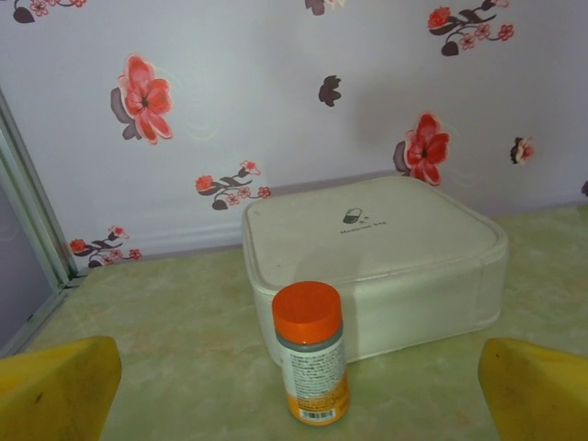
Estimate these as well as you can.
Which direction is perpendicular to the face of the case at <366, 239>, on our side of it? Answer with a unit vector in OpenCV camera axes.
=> [-0.10, -0.88, -0.46]
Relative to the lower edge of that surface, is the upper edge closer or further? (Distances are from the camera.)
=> further
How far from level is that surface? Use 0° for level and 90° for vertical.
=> 2°
